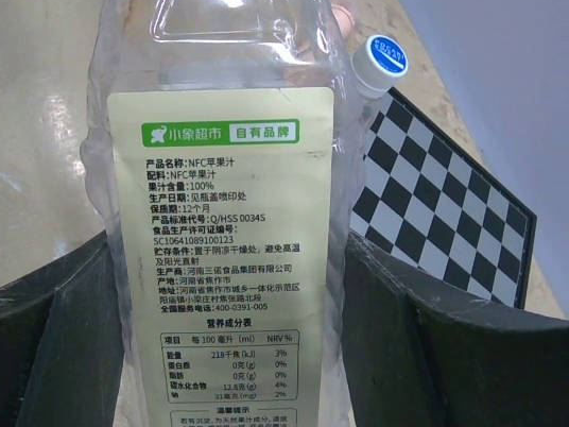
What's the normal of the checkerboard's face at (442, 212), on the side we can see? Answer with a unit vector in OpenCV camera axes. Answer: x=0.50, y=-0.27, z=-0.82
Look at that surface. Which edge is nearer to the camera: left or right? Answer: the left edge
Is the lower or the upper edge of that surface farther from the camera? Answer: the upper edge
